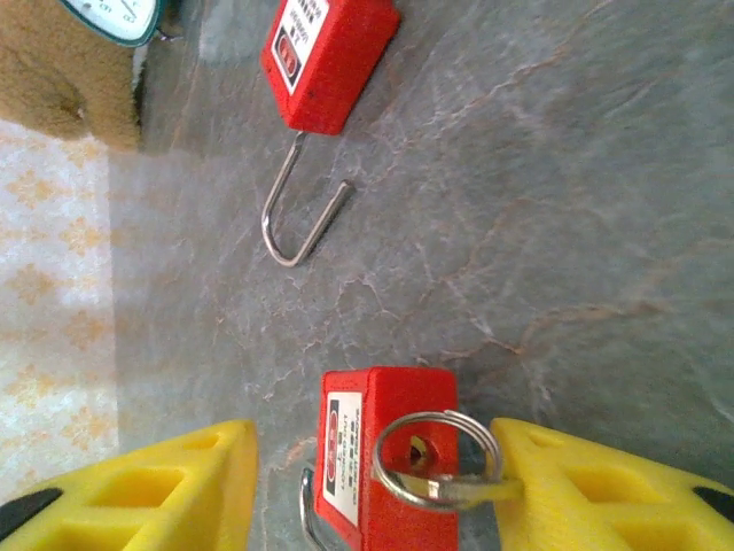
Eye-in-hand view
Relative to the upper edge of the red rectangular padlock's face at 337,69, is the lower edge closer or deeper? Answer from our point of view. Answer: deeper
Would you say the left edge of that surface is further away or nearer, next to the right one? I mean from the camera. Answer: nearer
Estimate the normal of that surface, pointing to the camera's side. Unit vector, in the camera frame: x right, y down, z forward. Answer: (0.33, 0.82, -0.46)
